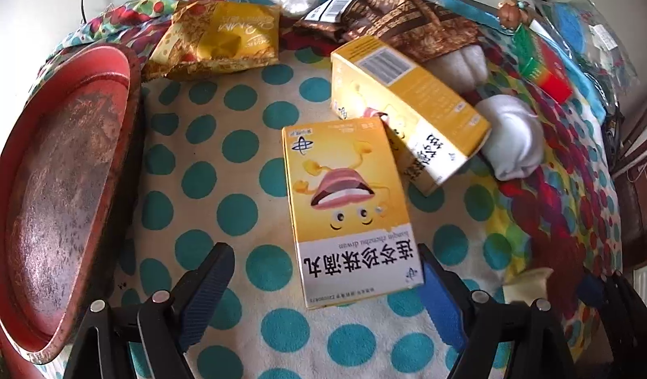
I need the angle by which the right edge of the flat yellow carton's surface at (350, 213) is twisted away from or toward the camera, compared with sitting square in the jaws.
0 degrees

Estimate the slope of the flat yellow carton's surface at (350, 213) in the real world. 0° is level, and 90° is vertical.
3 degrees

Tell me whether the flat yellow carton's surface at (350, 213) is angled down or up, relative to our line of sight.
up

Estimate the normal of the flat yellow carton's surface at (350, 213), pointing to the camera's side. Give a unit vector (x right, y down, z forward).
(0.03, -0.32, -0.95)

